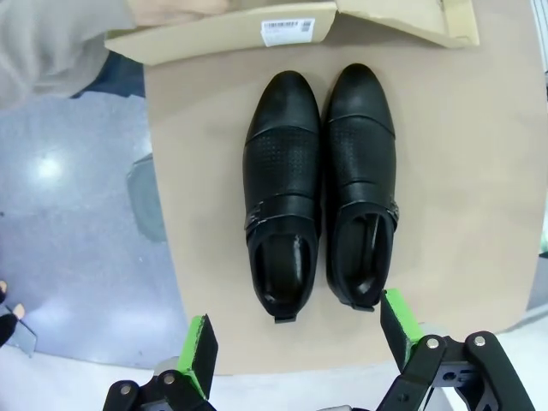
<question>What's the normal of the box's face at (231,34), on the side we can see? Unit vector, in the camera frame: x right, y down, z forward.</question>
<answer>[0.09, 0.97, 0.24]</answer>
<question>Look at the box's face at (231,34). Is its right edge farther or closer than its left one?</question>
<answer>Farther</answer>
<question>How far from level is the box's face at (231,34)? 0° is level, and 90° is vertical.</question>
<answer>90°</answer>
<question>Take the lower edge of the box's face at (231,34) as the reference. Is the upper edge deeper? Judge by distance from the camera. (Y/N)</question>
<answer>N</answer>
